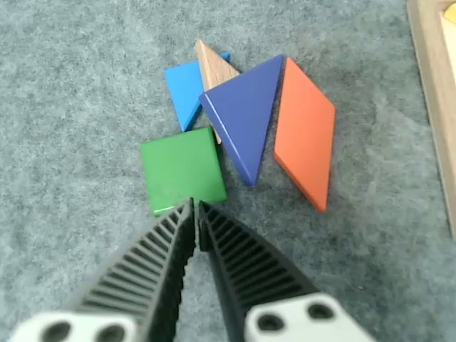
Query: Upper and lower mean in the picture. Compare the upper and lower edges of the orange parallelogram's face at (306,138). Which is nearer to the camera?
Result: The lower edge
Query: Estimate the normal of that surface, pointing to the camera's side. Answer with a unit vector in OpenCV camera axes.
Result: x=-0.08, y=-0.21, z=-0.98
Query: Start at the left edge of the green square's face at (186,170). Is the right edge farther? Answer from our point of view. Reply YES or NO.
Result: NO
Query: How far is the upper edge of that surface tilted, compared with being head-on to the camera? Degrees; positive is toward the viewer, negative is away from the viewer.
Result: -11
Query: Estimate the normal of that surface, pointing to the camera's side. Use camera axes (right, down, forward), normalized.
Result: x=-0.14, y=-0.18, z=-0.97
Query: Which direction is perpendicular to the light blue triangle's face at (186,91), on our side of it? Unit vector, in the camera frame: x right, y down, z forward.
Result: x=-0.10, y=-0.17, z=-0.98
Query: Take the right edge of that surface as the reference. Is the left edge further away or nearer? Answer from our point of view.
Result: Further away
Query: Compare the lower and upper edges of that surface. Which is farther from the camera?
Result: The upper edge
